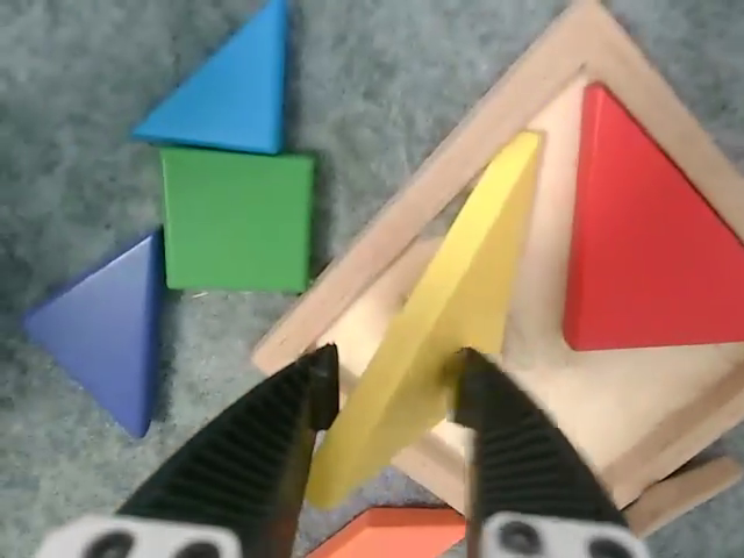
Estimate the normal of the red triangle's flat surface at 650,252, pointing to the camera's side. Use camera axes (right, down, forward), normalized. (0.00, 0.36, -0.93)
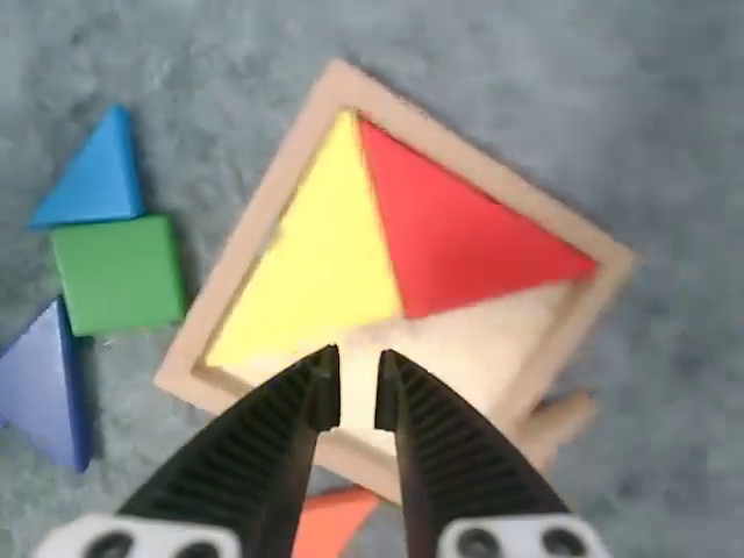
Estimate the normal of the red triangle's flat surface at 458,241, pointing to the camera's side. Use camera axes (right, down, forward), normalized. (0.04, 0.23, -0.97)
